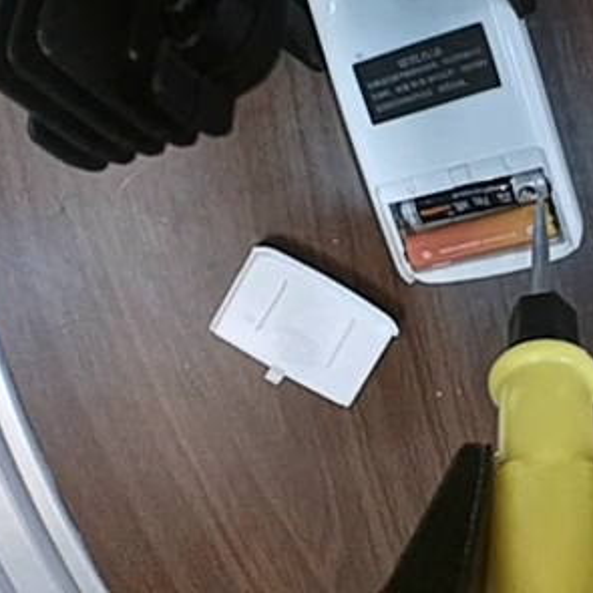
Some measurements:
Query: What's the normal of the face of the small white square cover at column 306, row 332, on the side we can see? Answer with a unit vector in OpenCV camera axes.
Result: [-0.11, 0.29, -0.95]
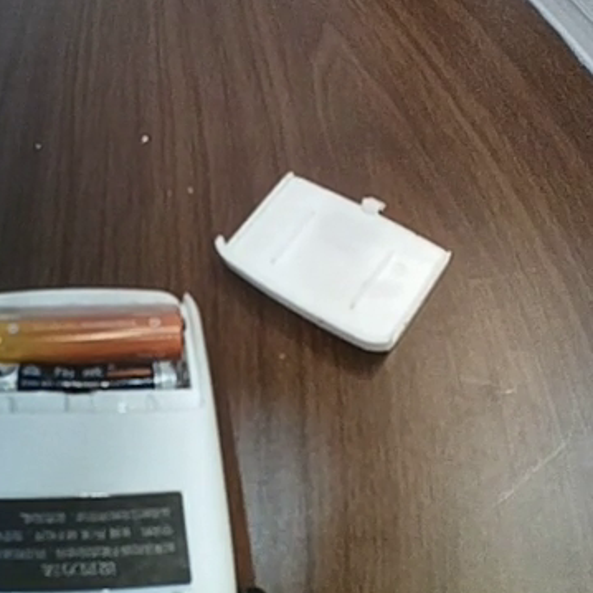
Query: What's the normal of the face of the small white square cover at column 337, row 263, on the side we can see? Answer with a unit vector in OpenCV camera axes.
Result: [-0.05, -0.54, -0.84]
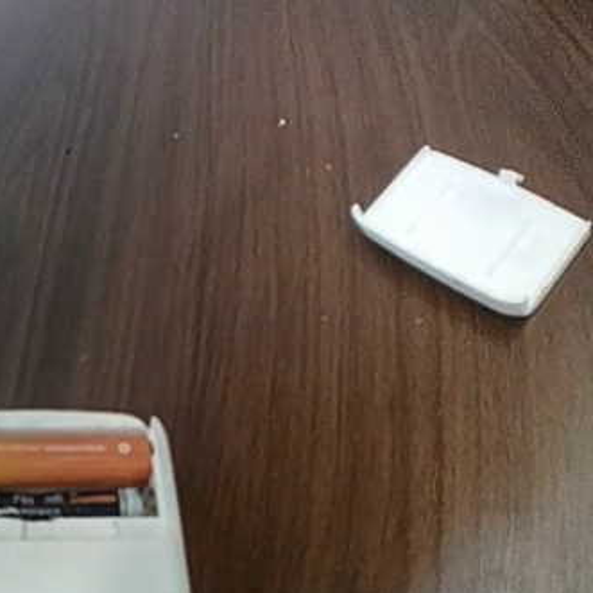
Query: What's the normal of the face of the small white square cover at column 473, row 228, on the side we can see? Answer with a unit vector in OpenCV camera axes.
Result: [-0.28, -0.60, -0.75]
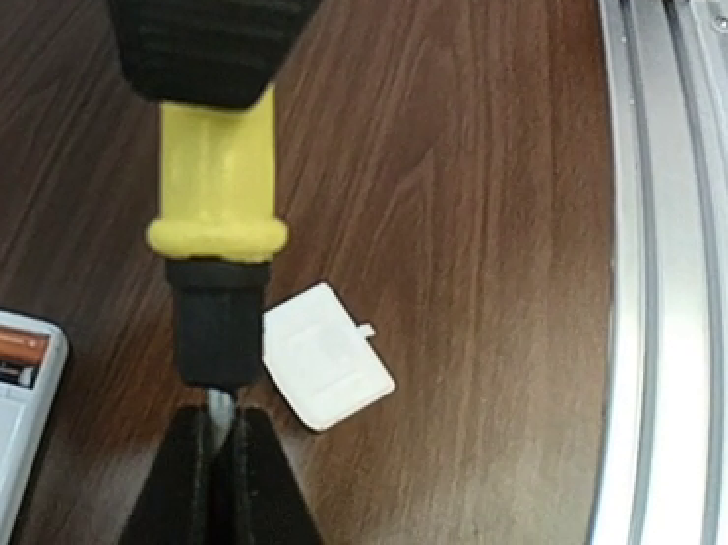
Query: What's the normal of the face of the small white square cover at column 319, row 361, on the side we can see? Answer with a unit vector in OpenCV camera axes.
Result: [0.10, -0.49, -0.87]
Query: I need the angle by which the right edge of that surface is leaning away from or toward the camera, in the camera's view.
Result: Away by 3 degrees
